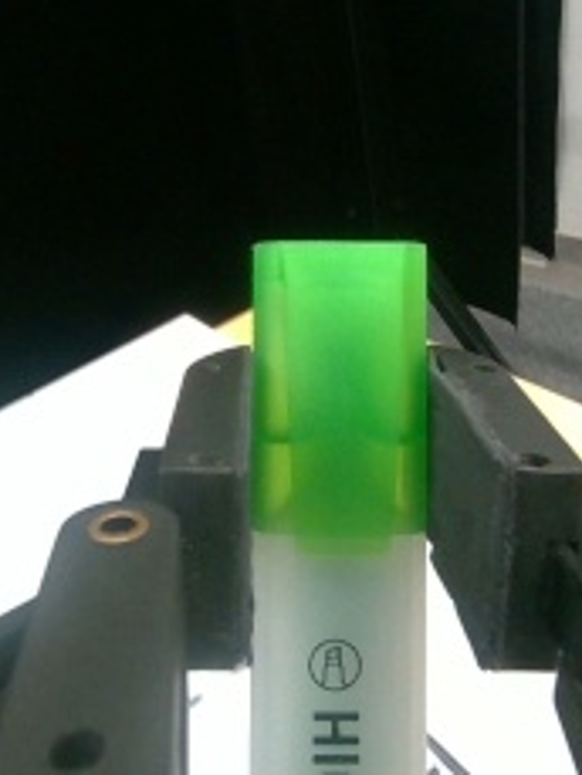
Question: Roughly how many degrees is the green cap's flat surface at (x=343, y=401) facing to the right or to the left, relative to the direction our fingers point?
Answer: to the right by 1°

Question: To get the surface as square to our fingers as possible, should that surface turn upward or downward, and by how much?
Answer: turn it downward by 16°

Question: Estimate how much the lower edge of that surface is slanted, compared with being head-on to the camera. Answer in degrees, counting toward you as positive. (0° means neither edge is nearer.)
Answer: -4

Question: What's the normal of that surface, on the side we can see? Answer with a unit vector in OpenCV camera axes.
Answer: (0.04, 0.05, -1.00)

